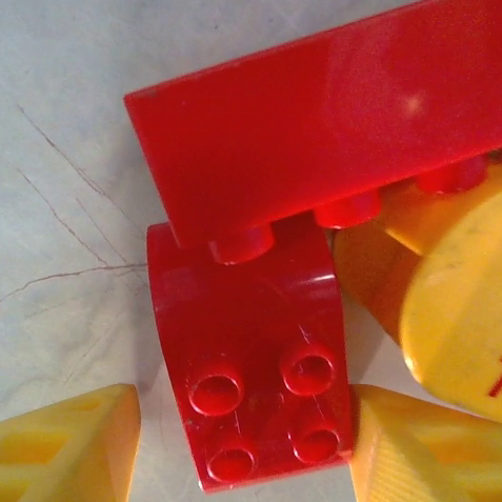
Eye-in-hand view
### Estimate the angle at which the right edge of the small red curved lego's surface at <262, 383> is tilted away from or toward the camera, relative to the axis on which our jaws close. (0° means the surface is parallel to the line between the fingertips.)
Away by 4°.

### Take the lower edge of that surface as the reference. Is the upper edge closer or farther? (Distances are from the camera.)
Closer.

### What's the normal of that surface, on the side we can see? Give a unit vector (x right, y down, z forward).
[0.10, 0.34, -0.93]

